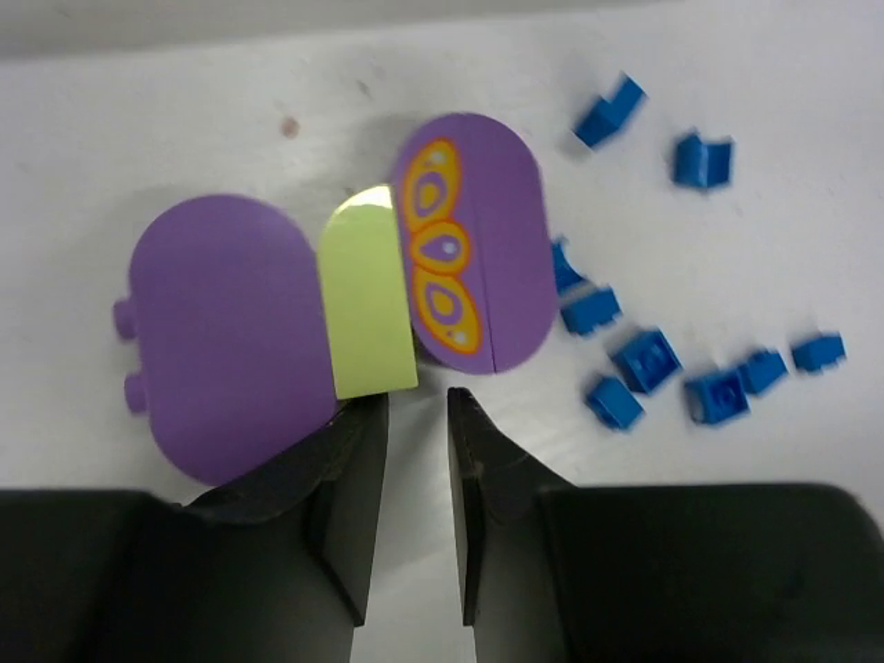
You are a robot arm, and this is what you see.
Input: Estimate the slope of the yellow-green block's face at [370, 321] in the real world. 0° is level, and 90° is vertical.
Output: 6°
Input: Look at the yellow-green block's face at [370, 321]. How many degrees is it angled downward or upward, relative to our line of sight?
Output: 2° up
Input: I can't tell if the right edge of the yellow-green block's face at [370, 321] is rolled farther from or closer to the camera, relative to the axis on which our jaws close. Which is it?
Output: Farther
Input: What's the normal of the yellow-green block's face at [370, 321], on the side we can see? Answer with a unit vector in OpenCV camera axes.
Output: x=0.19, y=-0.01, z=-0.98
